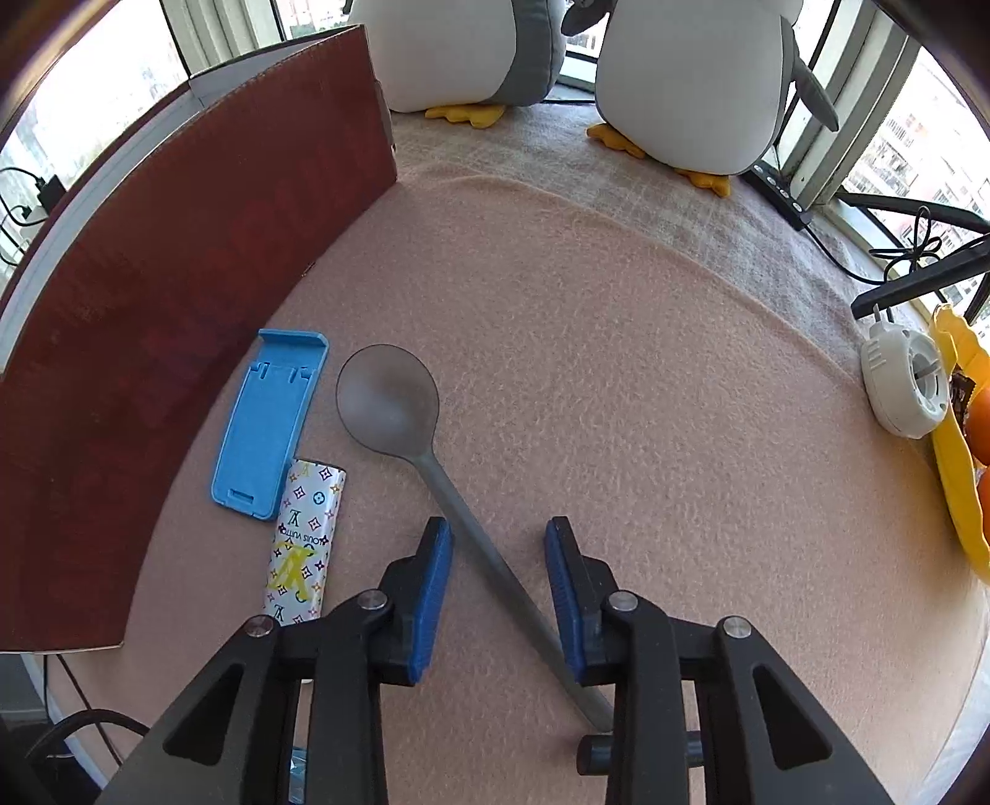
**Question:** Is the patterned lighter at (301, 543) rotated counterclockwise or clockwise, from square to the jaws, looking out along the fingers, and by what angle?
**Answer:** CW by 9°

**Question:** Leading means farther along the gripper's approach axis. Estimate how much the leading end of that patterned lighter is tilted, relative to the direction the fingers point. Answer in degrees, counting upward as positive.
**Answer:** 58

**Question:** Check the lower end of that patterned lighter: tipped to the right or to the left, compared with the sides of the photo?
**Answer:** left

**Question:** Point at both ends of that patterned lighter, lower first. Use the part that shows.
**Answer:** (291, 626) and (317, 461)

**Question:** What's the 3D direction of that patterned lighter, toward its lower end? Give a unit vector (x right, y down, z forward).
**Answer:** x=-0.13, y=0.92, z=-0.36

